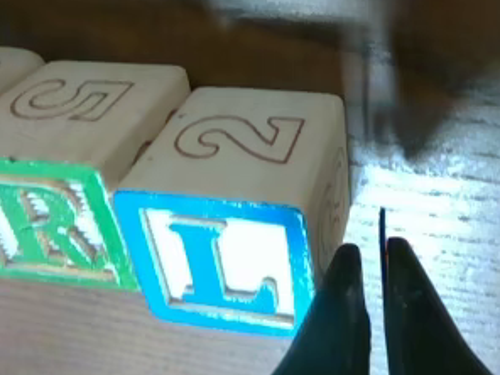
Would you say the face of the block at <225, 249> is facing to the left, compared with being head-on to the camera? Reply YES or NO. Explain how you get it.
Normal (right, down, forward): (-0.29, 0.62, -0.73)
Result: YES
